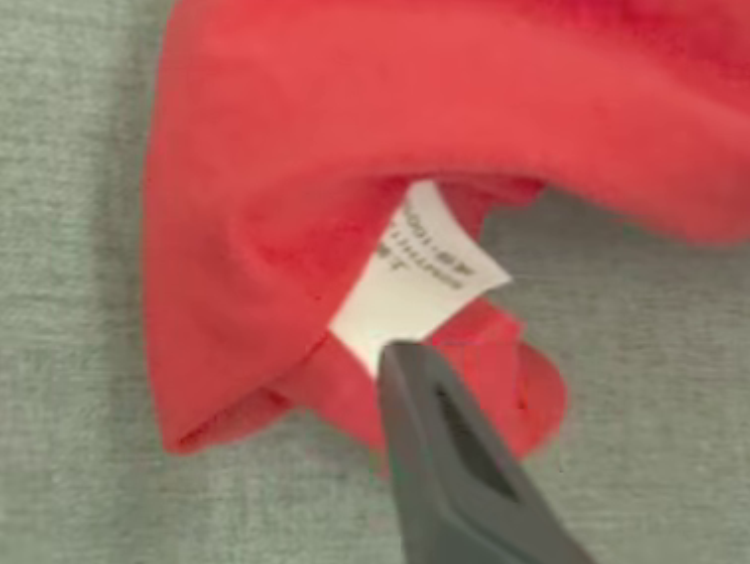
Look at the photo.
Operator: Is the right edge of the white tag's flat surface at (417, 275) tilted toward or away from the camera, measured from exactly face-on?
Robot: away from the camera
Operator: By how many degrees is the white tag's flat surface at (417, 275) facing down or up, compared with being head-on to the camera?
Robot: 8 deg up
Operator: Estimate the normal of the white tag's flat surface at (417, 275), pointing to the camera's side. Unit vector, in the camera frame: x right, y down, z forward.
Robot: (0.62, -0.10, -0.78)
